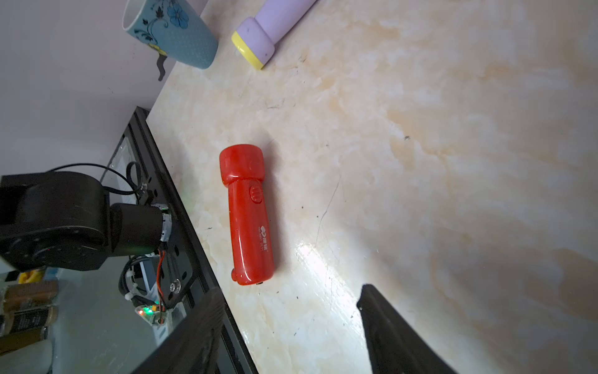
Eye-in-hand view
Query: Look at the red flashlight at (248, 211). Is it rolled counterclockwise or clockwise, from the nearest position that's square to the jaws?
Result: CCW
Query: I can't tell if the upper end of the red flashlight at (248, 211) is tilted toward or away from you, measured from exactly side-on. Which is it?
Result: away
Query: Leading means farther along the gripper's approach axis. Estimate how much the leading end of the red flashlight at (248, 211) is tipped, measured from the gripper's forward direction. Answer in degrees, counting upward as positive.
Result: 46
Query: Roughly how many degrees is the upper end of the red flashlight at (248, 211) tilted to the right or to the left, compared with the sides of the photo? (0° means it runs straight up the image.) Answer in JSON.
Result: {"direction": "left", "degrees": 6}
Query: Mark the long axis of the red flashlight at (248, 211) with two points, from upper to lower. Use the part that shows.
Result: (240, 144) and (255, 283)
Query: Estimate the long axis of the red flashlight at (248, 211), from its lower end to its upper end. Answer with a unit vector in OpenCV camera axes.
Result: [-0.18, -0.95, 0.27]
